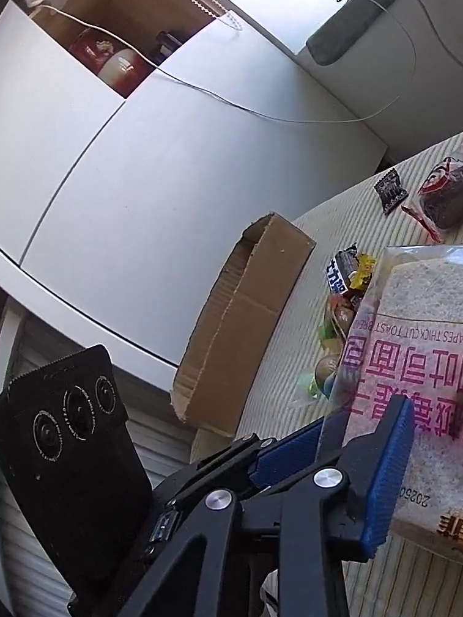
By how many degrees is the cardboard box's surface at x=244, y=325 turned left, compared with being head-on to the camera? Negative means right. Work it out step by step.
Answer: Normal (right, down, forward): x=0.30, y=0.04, z=-0.95
Result: -20
